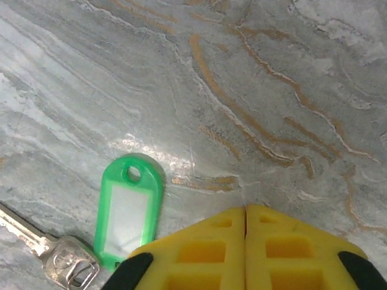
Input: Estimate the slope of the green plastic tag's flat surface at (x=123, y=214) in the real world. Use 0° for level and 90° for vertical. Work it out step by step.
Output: Normal (right, down, forward): (-0.29, 0.30, -0.91)
Up: (-0.23, 0.33, -0.91)
Result: 4 deg
